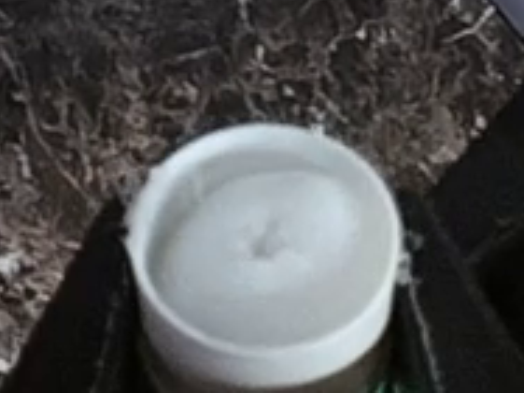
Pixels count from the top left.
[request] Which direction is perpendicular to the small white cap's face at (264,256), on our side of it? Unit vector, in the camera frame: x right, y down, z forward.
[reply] (0.02, -0.24, -0.97)
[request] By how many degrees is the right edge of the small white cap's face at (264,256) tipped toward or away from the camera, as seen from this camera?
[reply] Away by 2 deg.
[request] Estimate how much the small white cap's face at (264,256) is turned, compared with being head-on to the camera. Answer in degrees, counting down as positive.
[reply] -10
